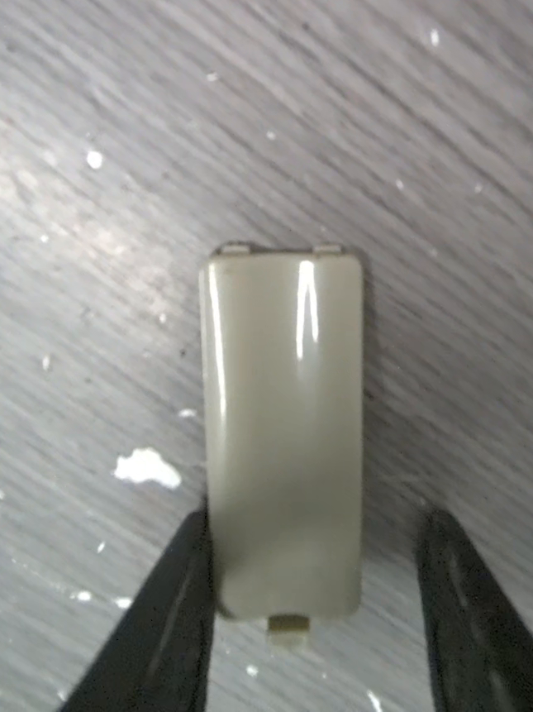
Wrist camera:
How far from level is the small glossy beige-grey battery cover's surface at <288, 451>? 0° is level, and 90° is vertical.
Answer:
7°
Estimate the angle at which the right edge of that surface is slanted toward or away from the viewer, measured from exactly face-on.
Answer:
3° toward the viewer
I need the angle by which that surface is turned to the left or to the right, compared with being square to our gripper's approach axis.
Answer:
0°
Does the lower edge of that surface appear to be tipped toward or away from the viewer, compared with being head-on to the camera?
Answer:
Away from the viewer
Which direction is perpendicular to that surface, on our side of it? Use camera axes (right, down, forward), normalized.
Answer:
x=-0.09, y=0.39, z=-0.92
